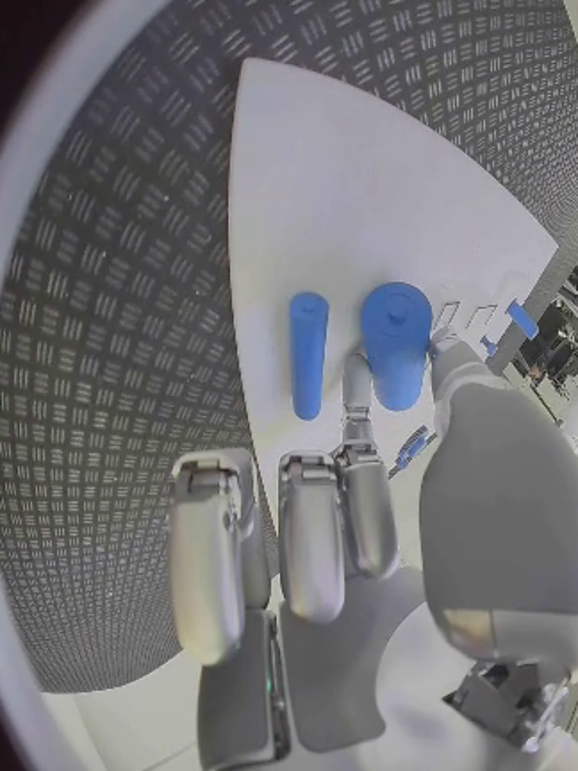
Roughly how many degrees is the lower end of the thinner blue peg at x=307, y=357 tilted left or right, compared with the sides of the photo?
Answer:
1° left
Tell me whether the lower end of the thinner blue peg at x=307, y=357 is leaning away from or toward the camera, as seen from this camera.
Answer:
away
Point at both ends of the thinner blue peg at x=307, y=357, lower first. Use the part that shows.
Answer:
x=307, y=420 and x=309, y=293
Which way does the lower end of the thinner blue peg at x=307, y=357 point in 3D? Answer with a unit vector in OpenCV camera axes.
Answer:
(0.06, 0.69, 0.72)
